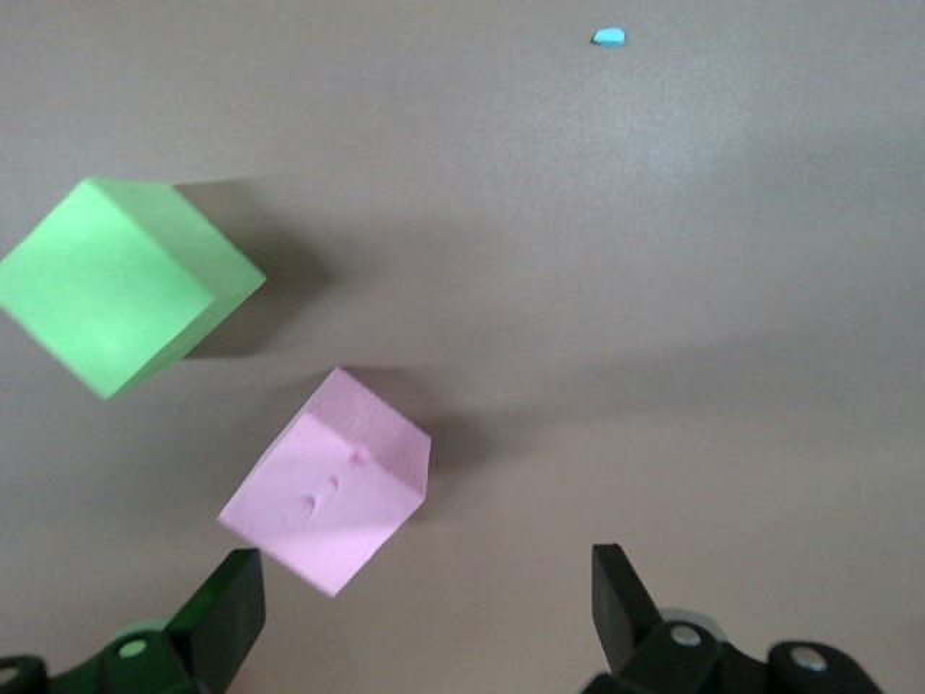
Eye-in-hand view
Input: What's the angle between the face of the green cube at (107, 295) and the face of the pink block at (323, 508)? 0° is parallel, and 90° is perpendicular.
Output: 2 degrees.
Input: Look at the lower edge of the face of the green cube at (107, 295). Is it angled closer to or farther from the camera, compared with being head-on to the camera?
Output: Farther from the camera.
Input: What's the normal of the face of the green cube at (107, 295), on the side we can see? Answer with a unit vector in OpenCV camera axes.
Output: (0.02, 0.23, -0.97)
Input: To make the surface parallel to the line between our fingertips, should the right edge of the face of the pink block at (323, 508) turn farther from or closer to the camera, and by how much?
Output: Turn it closer to the camera by 1 degree.
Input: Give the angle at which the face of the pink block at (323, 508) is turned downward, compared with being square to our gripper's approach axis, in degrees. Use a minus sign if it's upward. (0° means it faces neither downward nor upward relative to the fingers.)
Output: 8
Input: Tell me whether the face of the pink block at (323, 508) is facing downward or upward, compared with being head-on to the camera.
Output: Downward.
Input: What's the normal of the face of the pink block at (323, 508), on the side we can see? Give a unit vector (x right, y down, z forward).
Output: (0.02, 0.25, -0.97)
